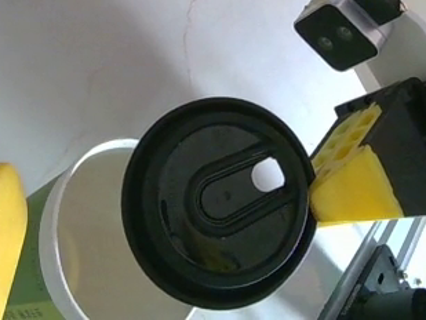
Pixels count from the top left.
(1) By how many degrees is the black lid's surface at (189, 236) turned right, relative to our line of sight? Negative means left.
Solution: 5
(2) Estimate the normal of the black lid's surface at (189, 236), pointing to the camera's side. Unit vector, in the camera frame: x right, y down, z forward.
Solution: [0.12, -0.09, -0.99]
